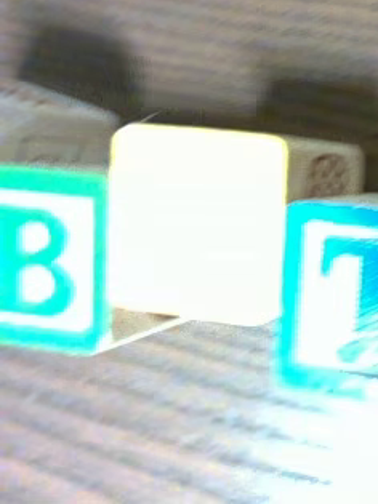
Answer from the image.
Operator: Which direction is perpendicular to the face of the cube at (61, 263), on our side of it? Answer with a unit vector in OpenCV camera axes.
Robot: (-0.60, 0.14, -0.79)
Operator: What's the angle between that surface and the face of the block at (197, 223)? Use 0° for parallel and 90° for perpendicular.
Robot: 1 degree
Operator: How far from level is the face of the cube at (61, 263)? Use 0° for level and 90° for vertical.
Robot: 2 degrees
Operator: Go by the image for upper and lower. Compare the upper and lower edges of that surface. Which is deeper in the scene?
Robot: lower
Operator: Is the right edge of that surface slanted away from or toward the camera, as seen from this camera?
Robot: toward
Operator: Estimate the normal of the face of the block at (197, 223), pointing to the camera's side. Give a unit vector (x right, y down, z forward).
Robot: (-0.59, 0.15, -0.79)
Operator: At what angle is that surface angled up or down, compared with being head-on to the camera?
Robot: 7 degrees down
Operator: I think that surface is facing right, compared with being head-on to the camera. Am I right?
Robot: no
